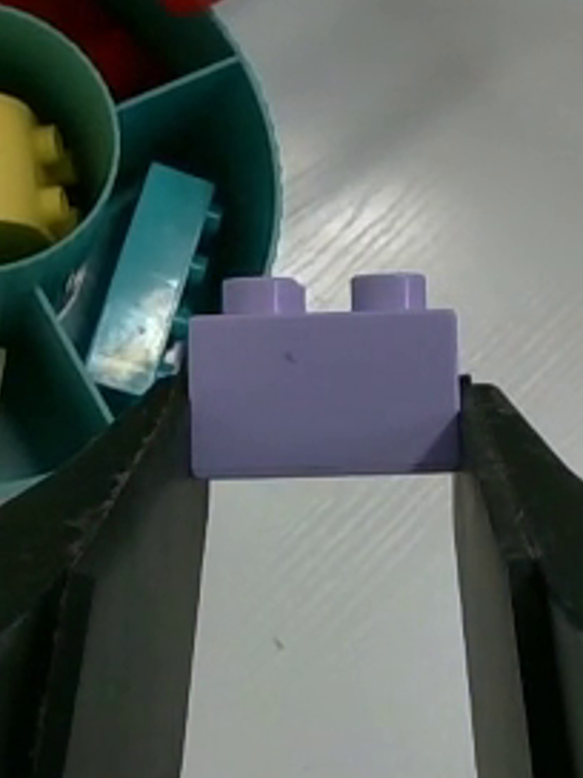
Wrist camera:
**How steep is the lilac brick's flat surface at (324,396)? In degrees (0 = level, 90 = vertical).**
24°

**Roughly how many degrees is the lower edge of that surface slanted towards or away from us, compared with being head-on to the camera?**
5° away

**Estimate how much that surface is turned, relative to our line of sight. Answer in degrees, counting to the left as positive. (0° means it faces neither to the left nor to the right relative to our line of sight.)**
3

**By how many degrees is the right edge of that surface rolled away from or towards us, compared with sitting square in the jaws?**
0°

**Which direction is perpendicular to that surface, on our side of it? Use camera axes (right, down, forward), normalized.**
[-0.08, 0.07, -0.99]

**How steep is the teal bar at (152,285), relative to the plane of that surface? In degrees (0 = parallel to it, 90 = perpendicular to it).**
19°

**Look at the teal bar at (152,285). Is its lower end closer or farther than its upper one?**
closer

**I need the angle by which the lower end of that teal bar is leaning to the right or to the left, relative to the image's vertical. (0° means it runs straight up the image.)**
21° left

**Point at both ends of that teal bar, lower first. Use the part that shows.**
(111,395) and (194,176)

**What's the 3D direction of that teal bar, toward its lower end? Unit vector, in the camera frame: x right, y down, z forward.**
[-0.29, 0.93, -0.23]

